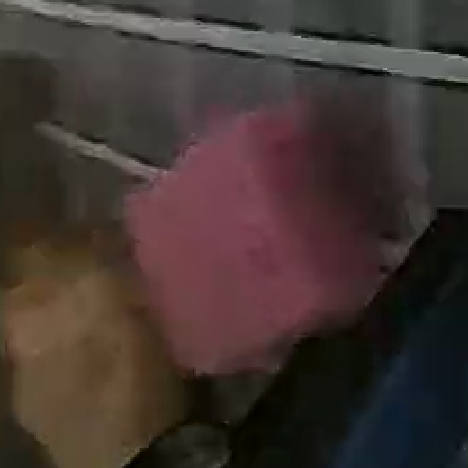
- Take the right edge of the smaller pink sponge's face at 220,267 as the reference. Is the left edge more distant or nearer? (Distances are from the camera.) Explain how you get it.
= Normal (right, down, forward): (-0.81, 0.26, -0.52)
Result: More distant.
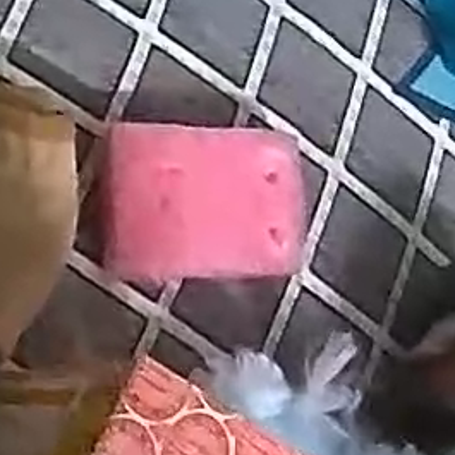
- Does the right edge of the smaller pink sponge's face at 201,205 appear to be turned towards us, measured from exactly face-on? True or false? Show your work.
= Normal (right, down, forward): (0.45, -0.06, -0.89)
Result: False.
